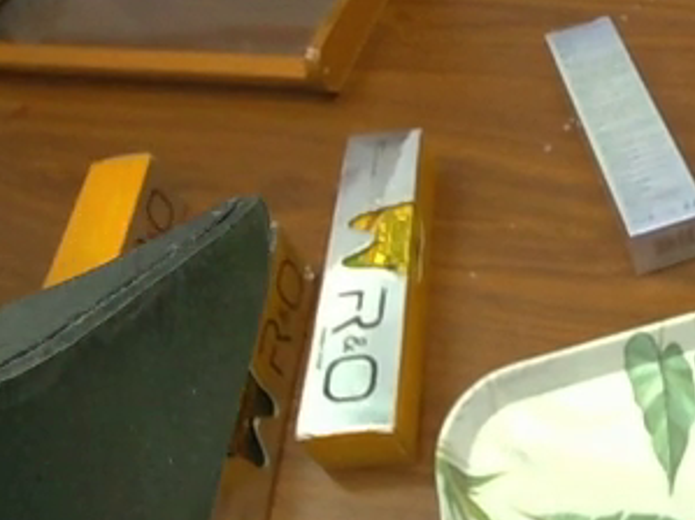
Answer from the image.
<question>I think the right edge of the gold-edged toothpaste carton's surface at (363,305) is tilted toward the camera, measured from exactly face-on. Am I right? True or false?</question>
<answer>true</answer>
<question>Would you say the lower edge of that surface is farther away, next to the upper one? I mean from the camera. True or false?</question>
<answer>false</answer>
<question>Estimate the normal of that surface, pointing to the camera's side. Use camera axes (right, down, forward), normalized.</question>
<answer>(-0.31, -0.56, -0.77)</answer>
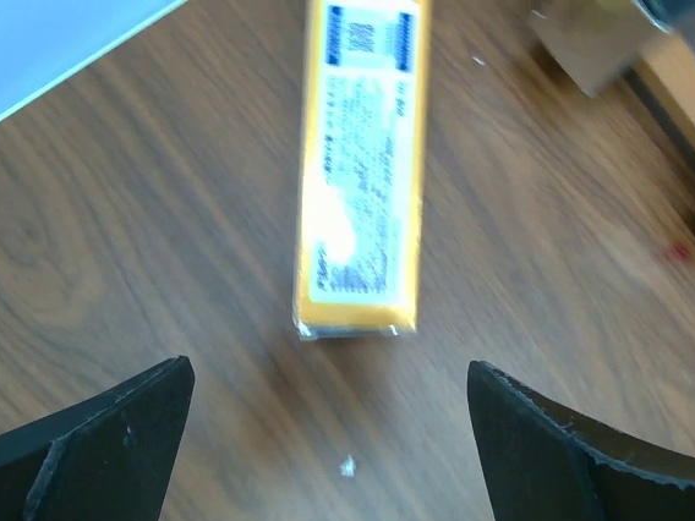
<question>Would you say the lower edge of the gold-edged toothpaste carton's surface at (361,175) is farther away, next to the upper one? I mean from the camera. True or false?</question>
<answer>false</answer>
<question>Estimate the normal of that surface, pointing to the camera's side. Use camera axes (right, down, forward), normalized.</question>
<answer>(0.06, -0.08, -0.99)</answer>
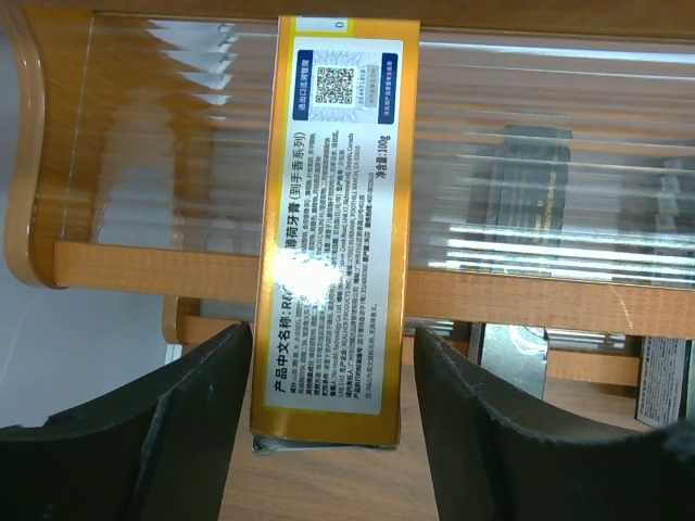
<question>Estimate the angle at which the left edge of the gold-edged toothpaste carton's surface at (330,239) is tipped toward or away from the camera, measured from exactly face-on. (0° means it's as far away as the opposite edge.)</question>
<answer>5° away</answer>
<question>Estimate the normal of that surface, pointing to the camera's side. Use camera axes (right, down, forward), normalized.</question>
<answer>(-0.05, -0.07, -1.00)</answer>
